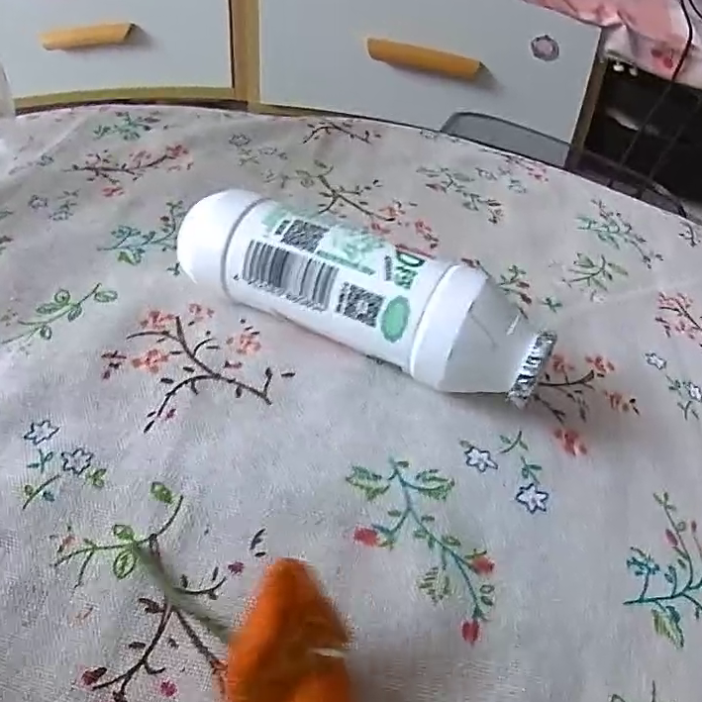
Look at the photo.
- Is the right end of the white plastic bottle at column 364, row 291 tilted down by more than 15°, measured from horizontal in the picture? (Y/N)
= Y
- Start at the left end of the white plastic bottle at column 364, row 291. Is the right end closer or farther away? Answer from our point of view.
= Closer
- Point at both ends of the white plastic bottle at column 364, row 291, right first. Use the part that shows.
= column 537, row 380 and column 181, row 224
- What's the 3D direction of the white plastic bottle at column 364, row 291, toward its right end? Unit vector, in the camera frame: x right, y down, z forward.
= x=0.87, y=0.42, z=-0.25
